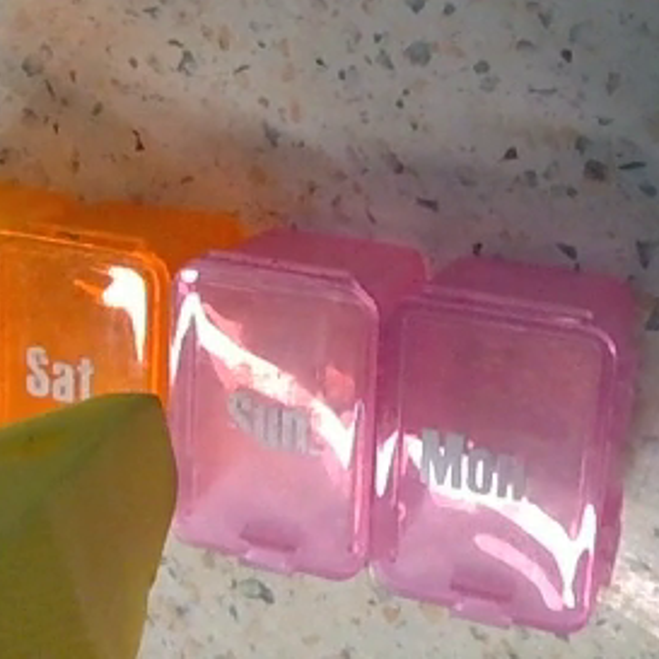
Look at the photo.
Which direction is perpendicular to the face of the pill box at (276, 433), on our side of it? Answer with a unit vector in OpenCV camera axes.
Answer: [-0.41, 0.34, -0.85]
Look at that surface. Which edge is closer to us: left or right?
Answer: The right edge
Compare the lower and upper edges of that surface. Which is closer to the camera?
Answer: The upper edge
